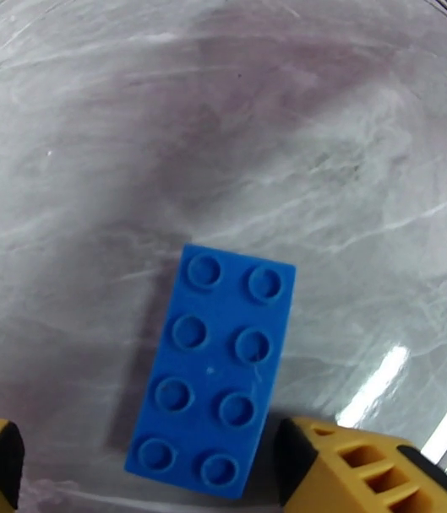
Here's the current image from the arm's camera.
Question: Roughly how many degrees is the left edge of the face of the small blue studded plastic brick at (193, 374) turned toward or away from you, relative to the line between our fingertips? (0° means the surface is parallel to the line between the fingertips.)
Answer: Away by 13 degrees

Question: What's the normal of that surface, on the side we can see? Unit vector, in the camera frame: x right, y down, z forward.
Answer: [-0.02, -0.36, -0.93]

